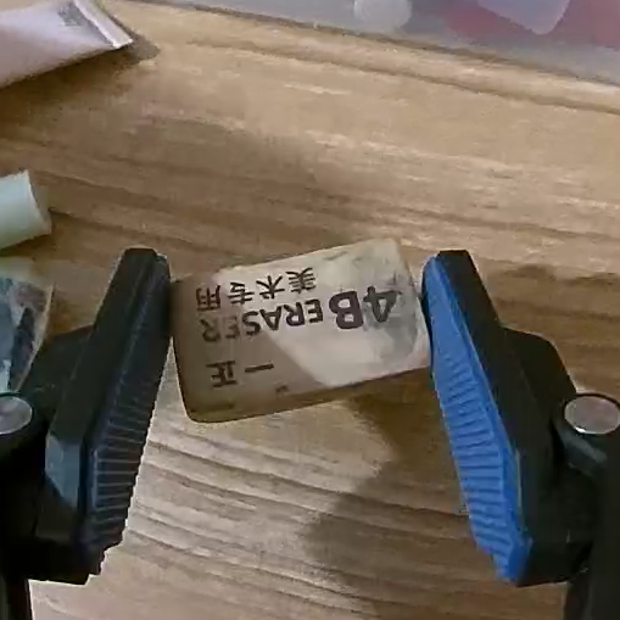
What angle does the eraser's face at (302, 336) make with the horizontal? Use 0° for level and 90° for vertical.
9°
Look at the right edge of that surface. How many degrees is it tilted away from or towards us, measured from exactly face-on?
1° away from us
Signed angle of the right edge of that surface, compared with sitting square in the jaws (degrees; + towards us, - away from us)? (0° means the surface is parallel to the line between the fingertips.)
1
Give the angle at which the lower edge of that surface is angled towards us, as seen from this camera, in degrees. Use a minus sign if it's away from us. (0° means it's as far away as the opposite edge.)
14
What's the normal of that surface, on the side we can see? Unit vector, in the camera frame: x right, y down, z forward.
x=0.02, y=-0.27, z=-0.96
